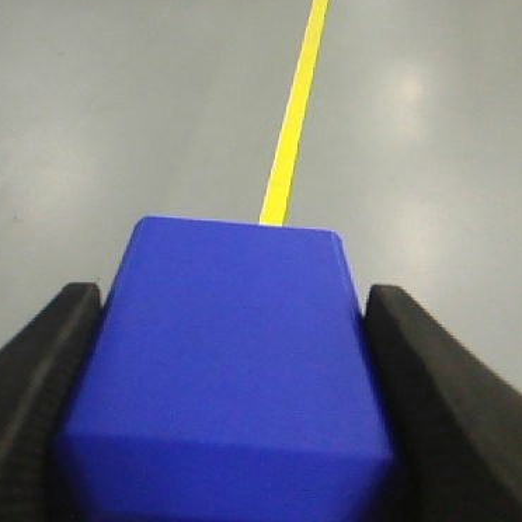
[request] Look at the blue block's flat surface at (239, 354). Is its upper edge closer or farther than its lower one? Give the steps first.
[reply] Normal (right, down, forward): [0.12, -0.83, -0.54]
Result: farther
